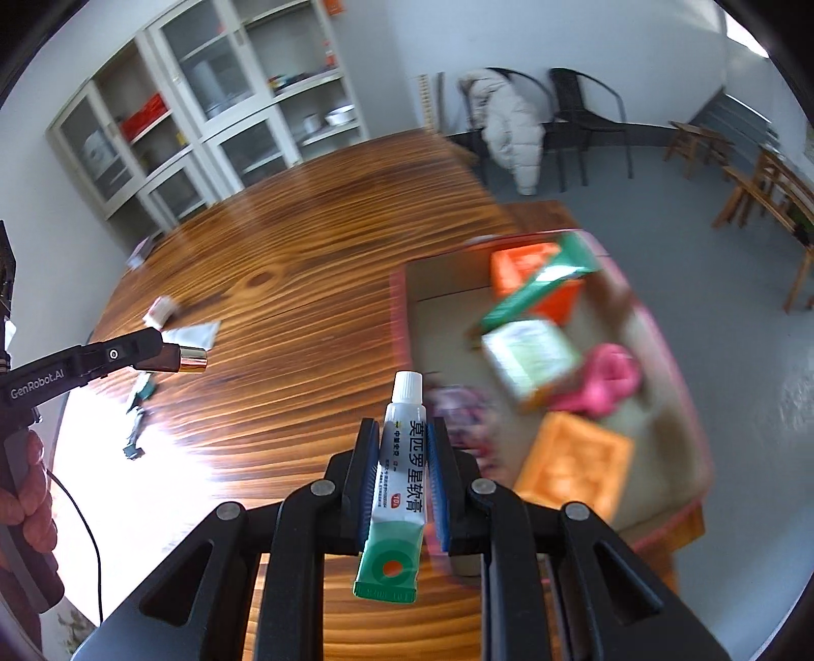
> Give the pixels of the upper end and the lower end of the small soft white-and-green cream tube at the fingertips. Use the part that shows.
(x=408, y=371) and (x=393, y=602)
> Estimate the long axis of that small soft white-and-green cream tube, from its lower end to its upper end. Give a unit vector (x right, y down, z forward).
[0.04, -0.66, 0.75]
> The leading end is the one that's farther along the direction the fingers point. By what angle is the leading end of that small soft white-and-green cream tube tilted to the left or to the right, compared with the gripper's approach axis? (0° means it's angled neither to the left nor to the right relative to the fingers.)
to the right by 4°
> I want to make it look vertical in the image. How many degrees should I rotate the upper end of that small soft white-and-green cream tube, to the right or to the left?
turn it to the left by 4°
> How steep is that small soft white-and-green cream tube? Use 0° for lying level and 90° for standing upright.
12°
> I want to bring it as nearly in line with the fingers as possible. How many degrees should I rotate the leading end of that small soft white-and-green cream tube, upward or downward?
turn it downward by 30°
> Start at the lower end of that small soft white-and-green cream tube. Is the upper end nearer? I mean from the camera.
no
